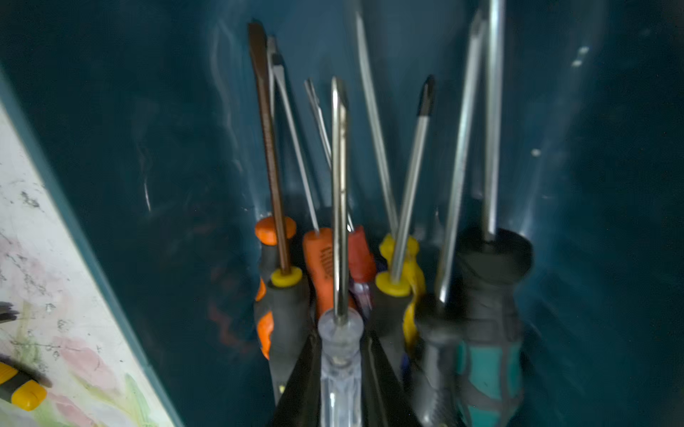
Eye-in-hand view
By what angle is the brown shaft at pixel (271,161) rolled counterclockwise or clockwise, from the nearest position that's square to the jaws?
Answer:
5 degrees counterclockwise
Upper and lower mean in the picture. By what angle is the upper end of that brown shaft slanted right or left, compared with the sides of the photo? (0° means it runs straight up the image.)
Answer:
7 degrees left
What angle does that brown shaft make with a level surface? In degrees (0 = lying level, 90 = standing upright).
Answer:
10 degrees
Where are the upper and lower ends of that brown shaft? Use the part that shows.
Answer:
(253,23) and (286,274)
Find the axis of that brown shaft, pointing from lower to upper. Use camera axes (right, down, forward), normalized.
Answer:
x=-0.07, y=-0.97, z=-0.25
